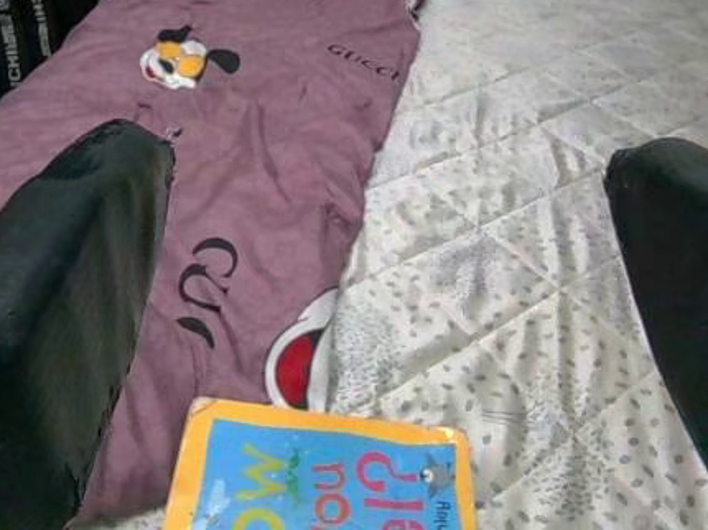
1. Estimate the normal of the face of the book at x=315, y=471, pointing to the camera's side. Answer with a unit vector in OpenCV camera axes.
[0.17, -0.63, -0.76]
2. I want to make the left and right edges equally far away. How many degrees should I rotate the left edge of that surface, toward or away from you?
Turn it 8 deg away from me
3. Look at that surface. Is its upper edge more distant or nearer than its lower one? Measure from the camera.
More distant
